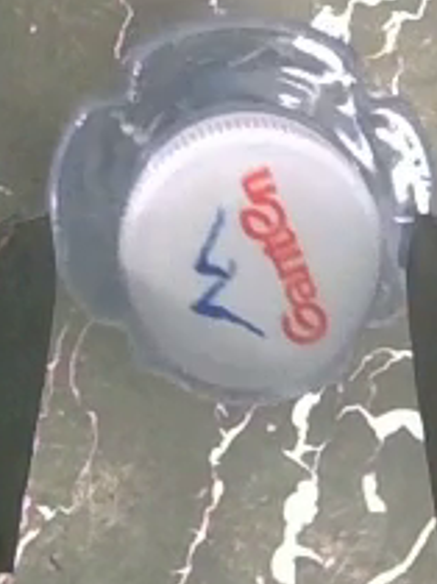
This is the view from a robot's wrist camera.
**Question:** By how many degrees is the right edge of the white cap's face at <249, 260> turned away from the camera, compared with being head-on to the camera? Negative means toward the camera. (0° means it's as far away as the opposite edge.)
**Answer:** 5

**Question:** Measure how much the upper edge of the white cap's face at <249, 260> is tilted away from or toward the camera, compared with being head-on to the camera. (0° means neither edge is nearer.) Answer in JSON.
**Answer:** {"direction": "toward", "degrees": 14}

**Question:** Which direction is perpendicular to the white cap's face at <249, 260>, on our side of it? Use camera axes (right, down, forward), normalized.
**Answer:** (0.07, 0.26, -0.96)

